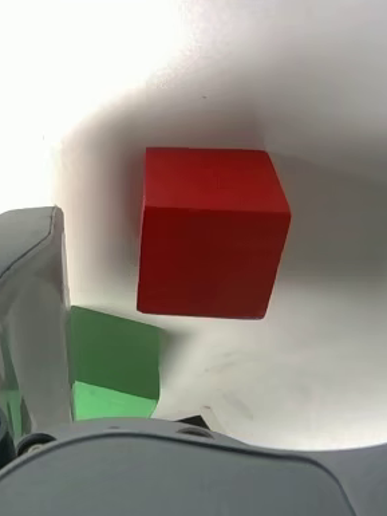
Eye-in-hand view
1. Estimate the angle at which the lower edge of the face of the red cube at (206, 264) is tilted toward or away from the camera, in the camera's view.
Away by 36 deg
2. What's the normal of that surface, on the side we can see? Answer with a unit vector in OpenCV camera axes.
(0.06, 0.58, -0.81)
